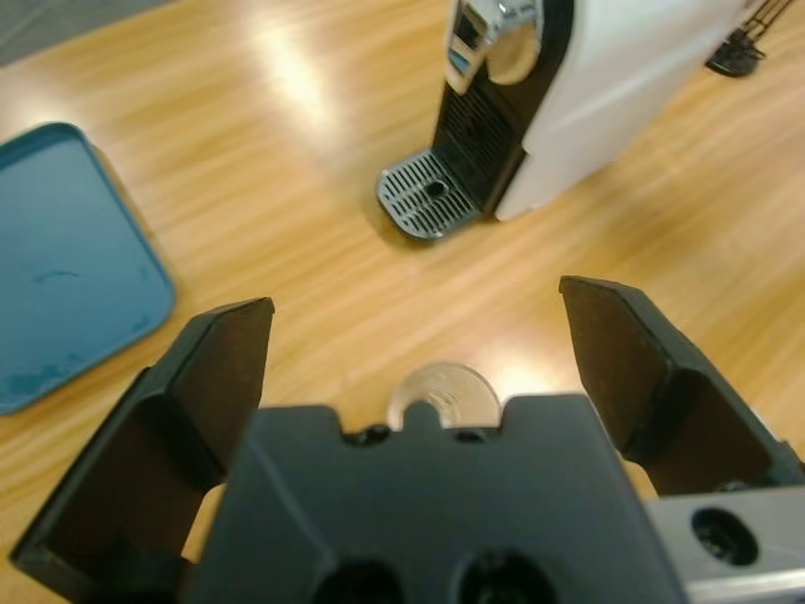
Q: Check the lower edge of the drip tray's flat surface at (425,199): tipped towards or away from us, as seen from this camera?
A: towards
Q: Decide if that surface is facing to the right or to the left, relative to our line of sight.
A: right
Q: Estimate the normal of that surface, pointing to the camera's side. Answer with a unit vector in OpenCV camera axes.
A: [0.12, -0.32, -0.94]
